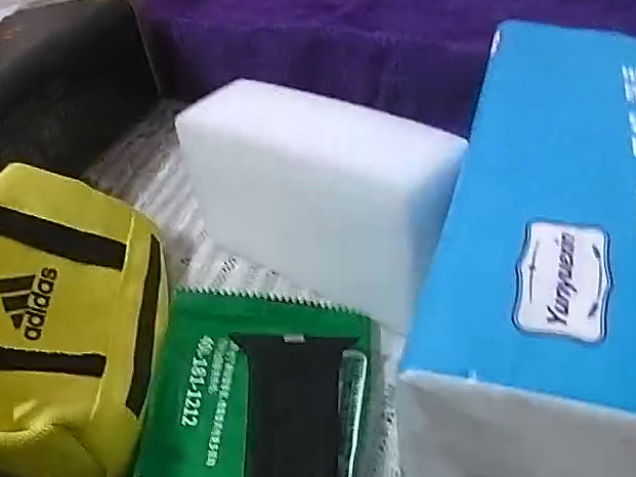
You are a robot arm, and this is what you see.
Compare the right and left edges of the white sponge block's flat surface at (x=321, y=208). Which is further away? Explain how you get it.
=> Normal (right, down, forward): (-0.61, 0.53, -0.59)
Result: the left edge
